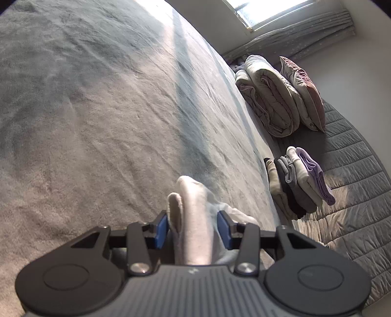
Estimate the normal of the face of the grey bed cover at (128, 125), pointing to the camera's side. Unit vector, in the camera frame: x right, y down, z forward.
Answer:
(0.77, -0.44, -0.47)
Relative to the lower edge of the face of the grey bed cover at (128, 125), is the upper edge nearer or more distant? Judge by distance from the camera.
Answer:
more distant
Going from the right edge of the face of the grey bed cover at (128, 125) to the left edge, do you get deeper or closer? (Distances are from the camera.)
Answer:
closer
